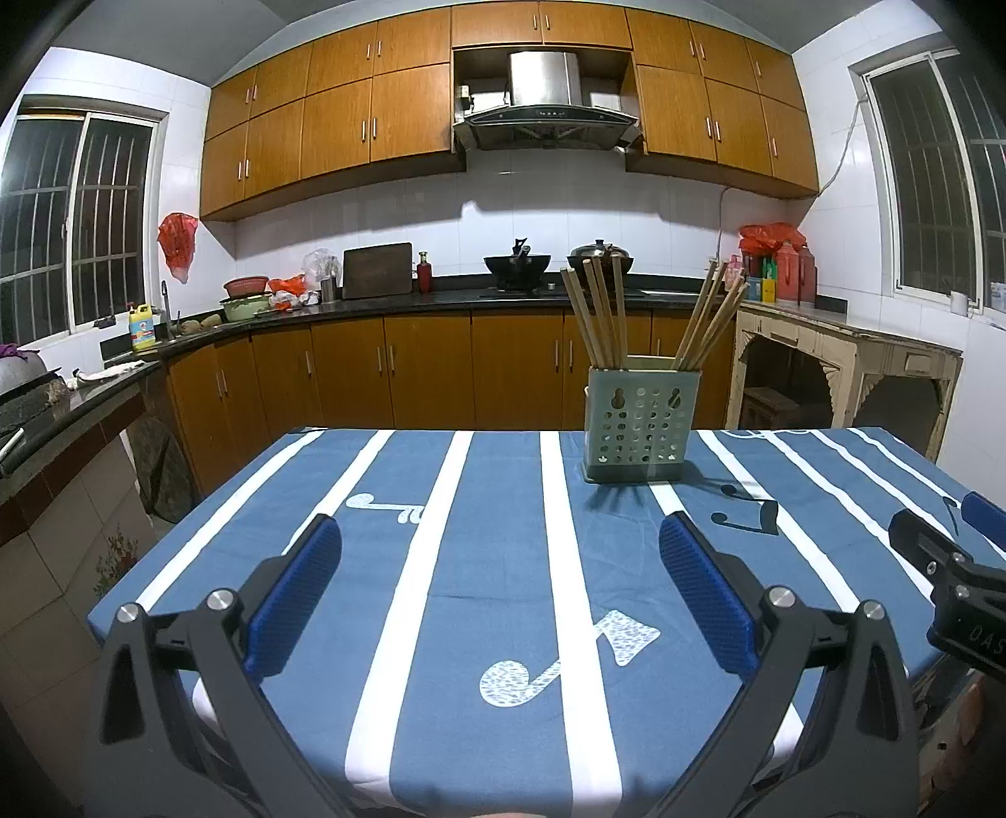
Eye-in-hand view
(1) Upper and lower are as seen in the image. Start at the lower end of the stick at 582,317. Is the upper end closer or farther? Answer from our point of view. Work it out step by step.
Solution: Ends: upper 566,266; lower 596,368
Axis, lower to upper (right, down, forward): [-0.36, -0.70, -0.62]
Result: Closer
